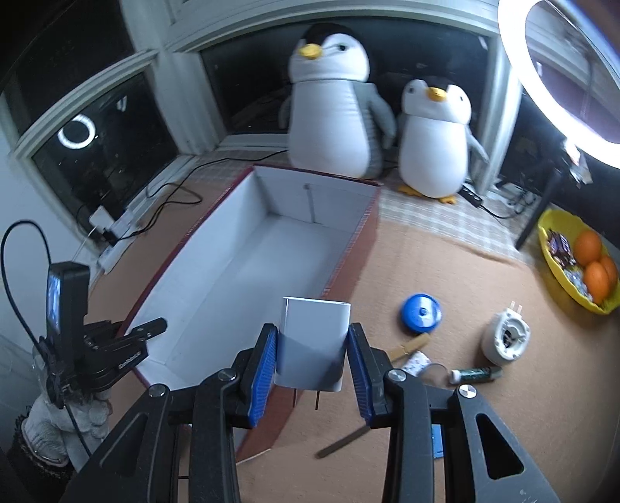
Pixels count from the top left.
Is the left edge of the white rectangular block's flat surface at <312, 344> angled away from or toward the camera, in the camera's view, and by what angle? Away by 2 deg
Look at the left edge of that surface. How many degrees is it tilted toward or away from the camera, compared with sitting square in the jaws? Away by 3 deg
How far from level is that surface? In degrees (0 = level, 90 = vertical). 22 deg
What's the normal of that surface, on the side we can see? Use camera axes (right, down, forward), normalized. [-0.05, -0.27, -0.96]
